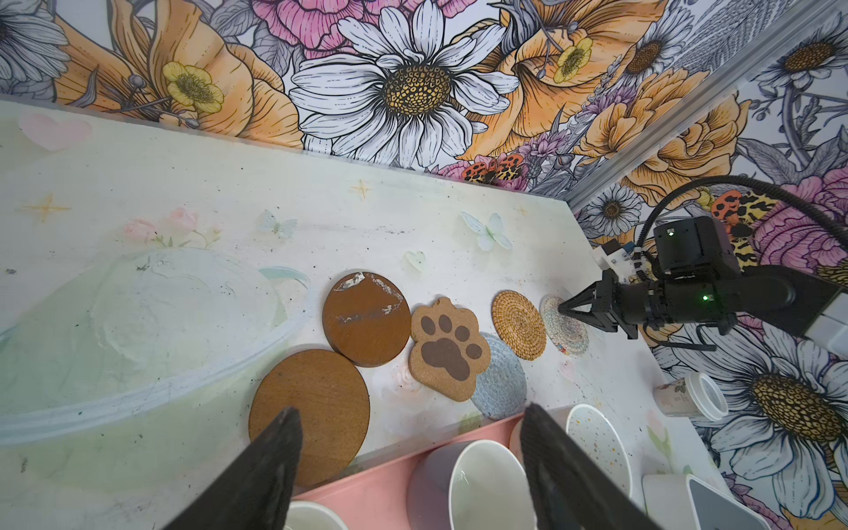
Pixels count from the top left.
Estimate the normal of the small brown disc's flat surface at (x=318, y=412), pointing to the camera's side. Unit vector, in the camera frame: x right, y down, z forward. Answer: x=0.48, y=-0.50, z=-0.72
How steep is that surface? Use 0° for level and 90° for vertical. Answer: 1 degree
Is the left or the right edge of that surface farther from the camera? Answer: The right edge
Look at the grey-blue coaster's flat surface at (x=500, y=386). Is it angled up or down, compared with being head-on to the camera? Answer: Up
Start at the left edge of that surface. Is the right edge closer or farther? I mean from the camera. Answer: Farther
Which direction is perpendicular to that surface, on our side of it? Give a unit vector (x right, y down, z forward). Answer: x=0.47, y=-0.47, z=-0.74
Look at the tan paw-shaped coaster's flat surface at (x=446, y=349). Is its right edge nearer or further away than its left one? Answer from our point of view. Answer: Further away
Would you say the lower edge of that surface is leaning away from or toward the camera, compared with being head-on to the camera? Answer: Toward the camera
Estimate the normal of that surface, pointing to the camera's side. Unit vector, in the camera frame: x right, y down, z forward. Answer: x=0.39, y=-0.54, z=-0.75
